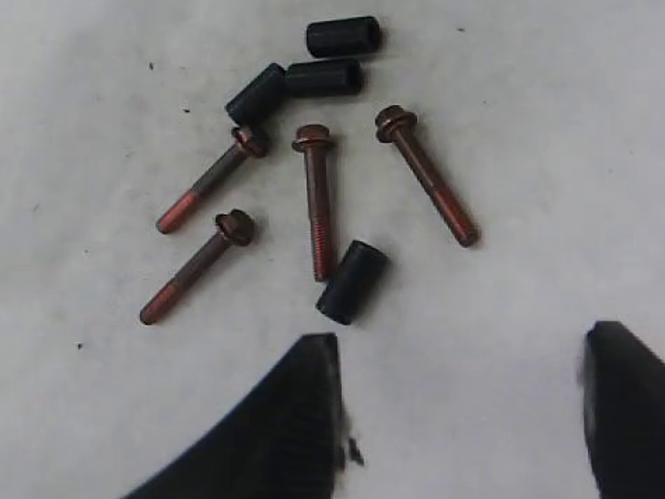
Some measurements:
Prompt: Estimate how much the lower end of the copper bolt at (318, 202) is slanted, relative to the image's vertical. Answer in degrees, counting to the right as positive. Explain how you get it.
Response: Ends: lower (325, 280); upper (311, 125)
Result: 5

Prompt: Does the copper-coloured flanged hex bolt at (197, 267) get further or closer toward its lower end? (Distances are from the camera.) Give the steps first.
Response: Ends: lower (143, 323); upper (247, 215)
Axis, upper to lower (right, down, forward): x=-0.65, y=0.65, z=0.40
Result: further

